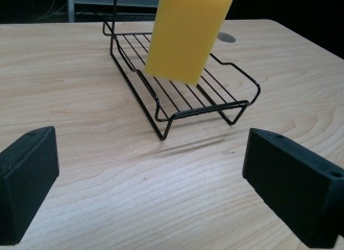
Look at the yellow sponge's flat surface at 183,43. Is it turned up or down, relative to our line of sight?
down

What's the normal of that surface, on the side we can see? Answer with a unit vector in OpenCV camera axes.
x=-0.04, y=0.68, z=-0.73

